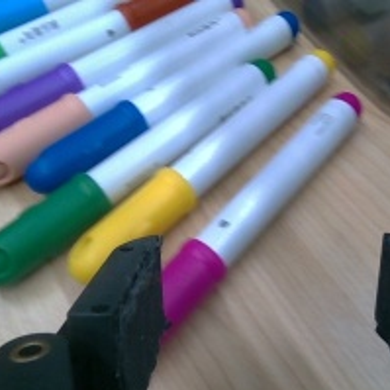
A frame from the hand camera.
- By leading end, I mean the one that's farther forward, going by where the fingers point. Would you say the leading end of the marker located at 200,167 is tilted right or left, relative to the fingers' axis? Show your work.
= Ends: right 333,60; left 71,273
Axis, left to right (right, down, forward): [0.70, -0.59, 0.40]
Fingers: [0.08, -0.22, 0.97]
Result: right
